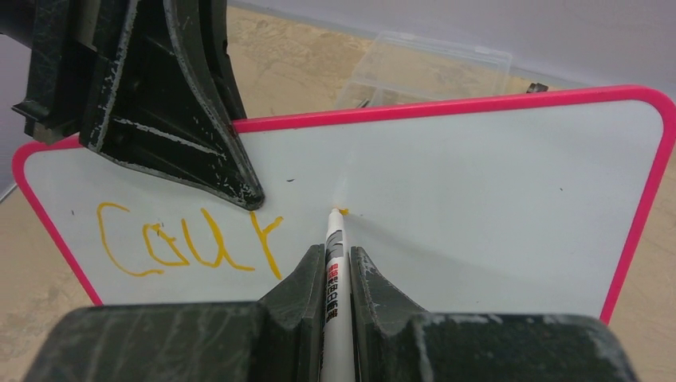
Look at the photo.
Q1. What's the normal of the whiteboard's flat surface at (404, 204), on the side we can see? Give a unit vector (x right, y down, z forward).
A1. (-0.09, 0.45, -0.89)

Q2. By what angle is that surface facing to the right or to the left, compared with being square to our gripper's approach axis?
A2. 5° left

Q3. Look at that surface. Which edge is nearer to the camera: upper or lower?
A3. Upper

